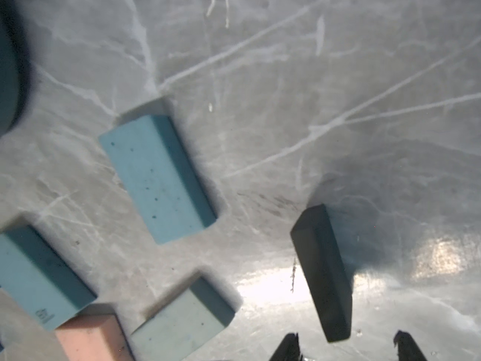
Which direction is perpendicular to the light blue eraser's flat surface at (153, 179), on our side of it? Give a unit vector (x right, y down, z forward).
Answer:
x=-0.43, y=0.22, z=-0.88
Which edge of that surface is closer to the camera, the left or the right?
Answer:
Right
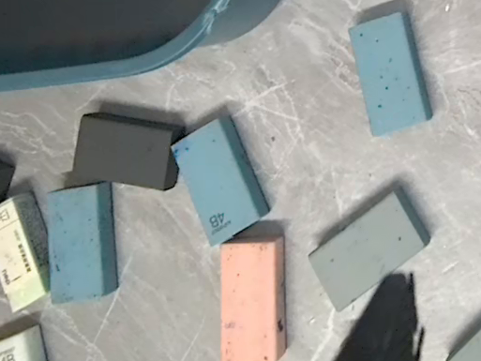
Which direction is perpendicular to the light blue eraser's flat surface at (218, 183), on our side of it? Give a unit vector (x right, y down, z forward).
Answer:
x=-0.48, y=0.17, z=-0.86
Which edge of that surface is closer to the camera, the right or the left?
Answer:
Right
